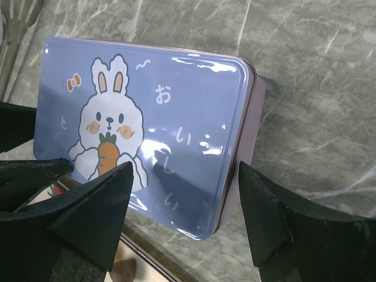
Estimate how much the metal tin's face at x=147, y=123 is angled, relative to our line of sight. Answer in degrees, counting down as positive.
1

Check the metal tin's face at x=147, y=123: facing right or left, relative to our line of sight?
Left

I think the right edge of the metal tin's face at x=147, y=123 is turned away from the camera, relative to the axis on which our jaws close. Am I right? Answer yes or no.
No

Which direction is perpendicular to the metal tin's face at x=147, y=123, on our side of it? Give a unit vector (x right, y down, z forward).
[-0.47, 0.08, -0.88]

